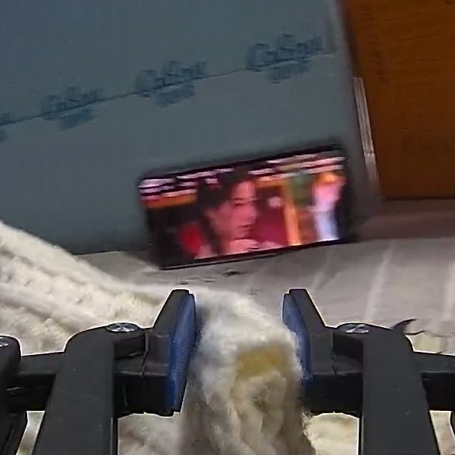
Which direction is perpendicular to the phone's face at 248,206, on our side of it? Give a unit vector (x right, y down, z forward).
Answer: x=-0.20, y=0.14, z=-0.97
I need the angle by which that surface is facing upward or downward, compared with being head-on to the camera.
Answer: down by 6°
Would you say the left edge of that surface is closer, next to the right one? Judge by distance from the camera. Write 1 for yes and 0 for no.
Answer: 0
